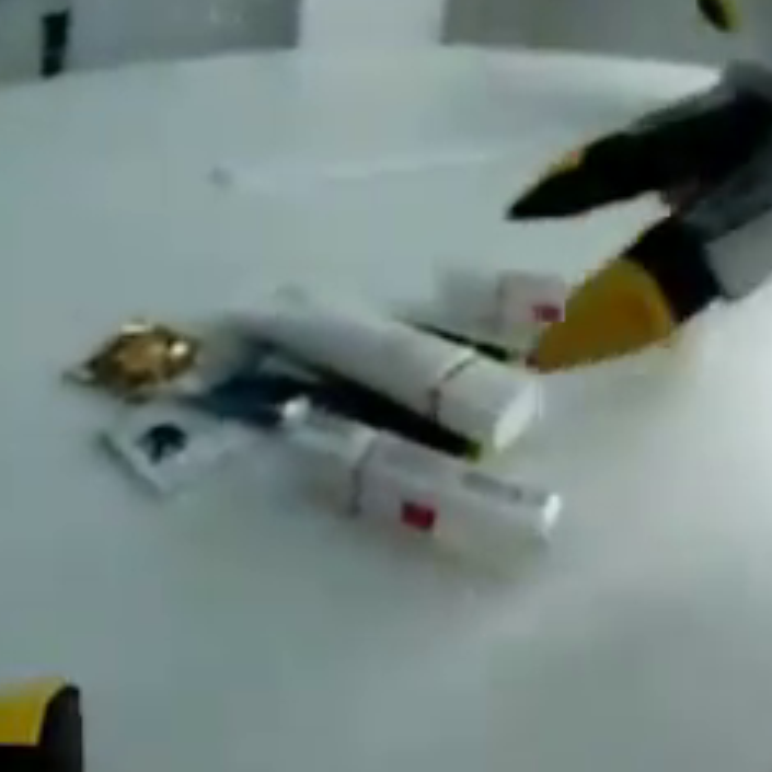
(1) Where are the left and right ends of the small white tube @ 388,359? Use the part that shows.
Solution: 242,298 and 535,420
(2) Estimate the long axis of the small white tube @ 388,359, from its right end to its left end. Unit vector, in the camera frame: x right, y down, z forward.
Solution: (-0.79, -0.35, 0.51)
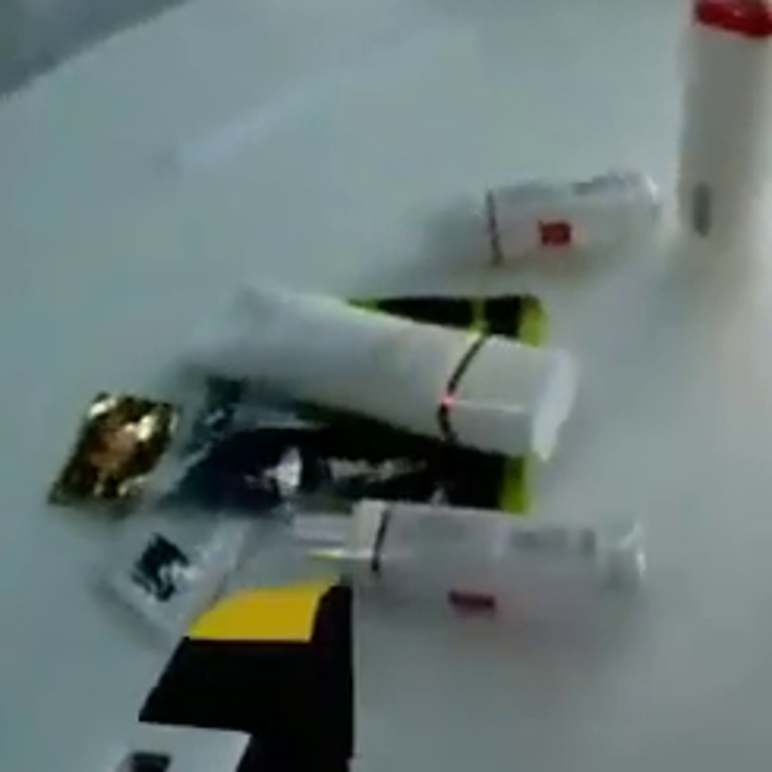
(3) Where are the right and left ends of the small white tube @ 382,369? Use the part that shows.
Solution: 570,416 and 199,315
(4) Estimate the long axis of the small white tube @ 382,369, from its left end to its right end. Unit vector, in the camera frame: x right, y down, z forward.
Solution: (0.79, 0.21, -0.57)
